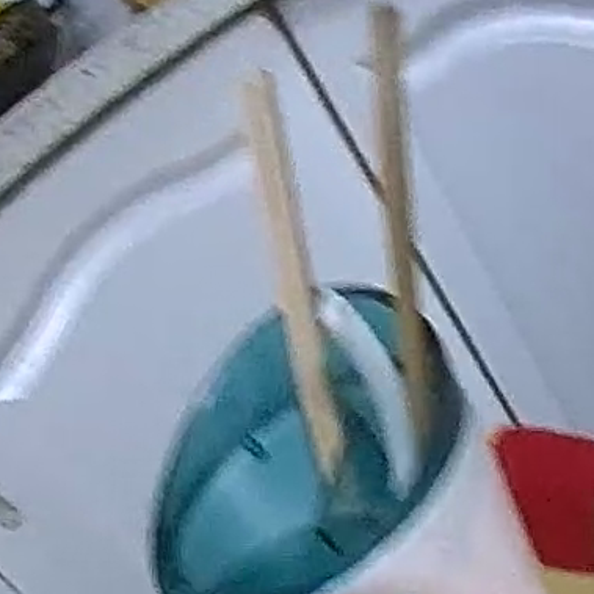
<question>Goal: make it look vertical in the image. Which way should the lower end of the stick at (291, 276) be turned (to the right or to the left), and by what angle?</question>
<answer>turn it 10° to the left</answer>
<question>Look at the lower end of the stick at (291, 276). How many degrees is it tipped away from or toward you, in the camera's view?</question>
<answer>3° away from me</answer>
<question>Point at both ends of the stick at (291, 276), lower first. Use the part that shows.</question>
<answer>(333, 482) and (258, 69)</answer>
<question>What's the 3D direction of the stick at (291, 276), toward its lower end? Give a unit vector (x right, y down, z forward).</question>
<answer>(0.20, 0.98, 0.07)</answer>
